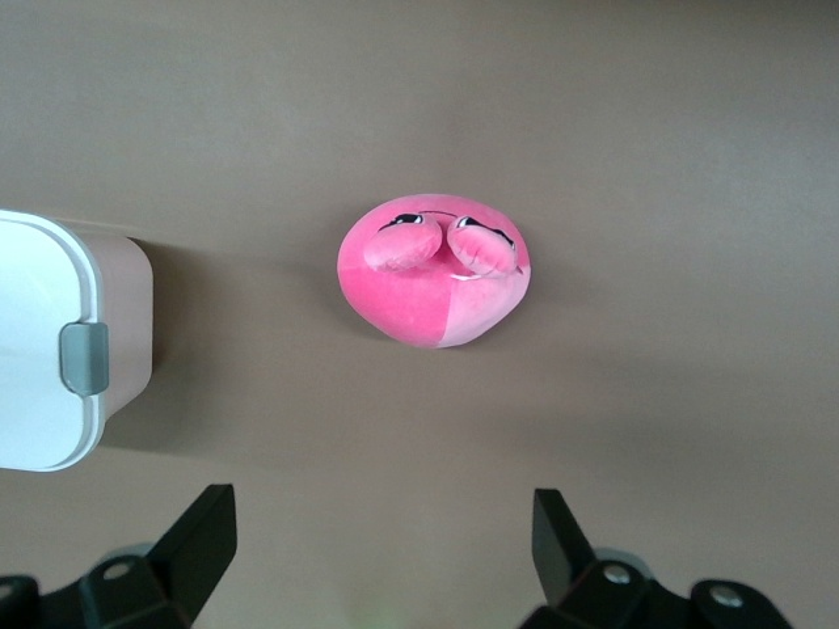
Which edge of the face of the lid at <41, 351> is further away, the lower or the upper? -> lower
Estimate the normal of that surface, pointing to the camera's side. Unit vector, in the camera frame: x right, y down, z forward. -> [-0.01, 0.18, -0.98]
